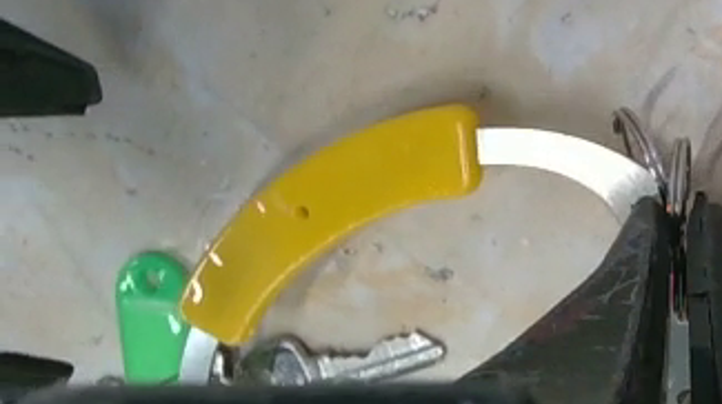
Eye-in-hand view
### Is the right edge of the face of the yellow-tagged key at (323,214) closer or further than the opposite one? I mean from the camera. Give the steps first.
Normal (right, down, forward): [-0.58, 0.20, -0.79]
Result: Closer.

